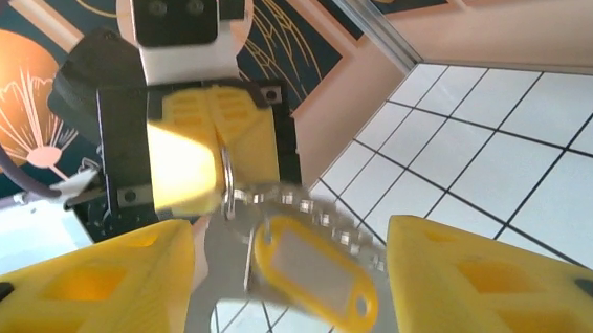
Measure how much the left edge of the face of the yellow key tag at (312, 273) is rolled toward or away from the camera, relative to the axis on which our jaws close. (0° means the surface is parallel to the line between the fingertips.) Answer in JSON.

{"direction": "toward", "degrees": 20}

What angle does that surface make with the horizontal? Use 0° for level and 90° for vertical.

84°

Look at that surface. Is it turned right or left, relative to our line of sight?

right

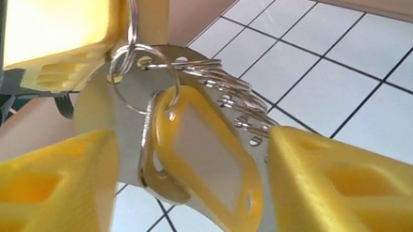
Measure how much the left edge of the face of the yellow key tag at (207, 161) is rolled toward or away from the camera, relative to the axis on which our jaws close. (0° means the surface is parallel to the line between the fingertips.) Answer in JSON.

{"direction": "toward", "degrees": 34}

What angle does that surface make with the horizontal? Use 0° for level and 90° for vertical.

82°

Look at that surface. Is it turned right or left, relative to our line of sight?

right

